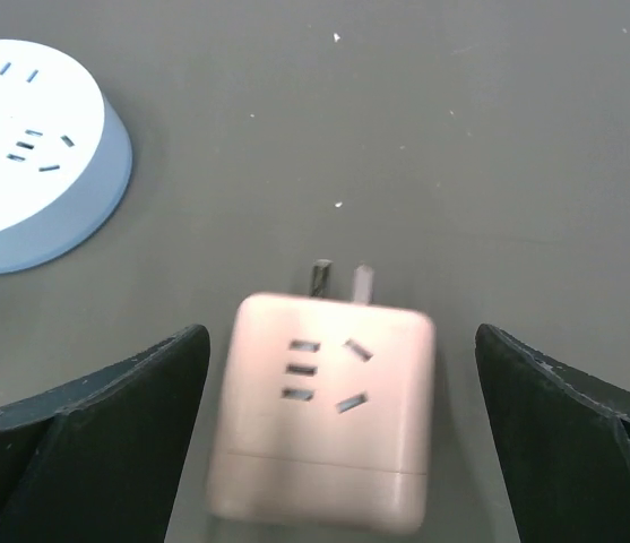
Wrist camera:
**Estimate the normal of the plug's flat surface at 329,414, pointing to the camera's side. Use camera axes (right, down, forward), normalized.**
x=-0.01, y=-0.40, z=-0.91

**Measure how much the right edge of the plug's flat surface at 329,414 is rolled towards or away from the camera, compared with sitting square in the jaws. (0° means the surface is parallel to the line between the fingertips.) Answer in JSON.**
{"direction": "away", "degrees": 3}

